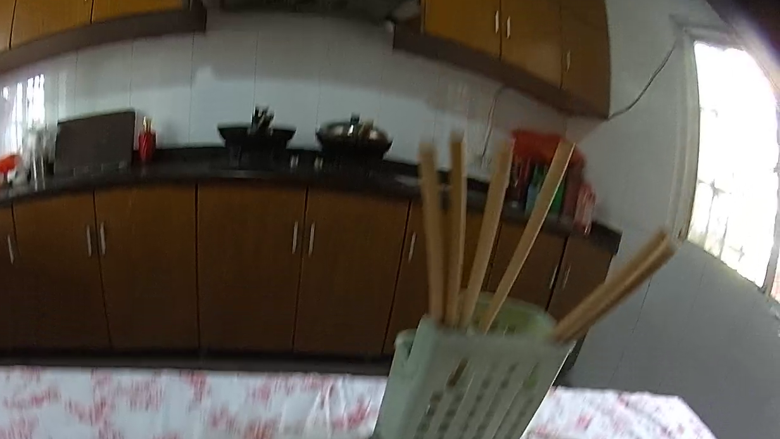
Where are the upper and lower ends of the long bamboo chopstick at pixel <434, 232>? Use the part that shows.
<425, 142> and <437, 324>
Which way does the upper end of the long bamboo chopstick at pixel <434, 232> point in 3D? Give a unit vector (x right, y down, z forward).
x=-0.11, y=-0.83, z=-0.54
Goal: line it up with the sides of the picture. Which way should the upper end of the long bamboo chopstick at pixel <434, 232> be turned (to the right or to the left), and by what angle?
turn it 4° to the right
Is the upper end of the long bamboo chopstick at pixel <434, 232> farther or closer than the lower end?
closer
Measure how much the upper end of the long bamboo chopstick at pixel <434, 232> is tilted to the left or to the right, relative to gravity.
13° to the left
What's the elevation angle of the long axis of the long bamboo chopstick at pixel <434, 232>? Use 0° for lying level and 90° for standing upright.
60°
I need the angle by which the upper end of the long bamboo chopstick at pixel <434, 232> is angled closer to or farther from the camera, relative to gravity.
28° closer to the camera
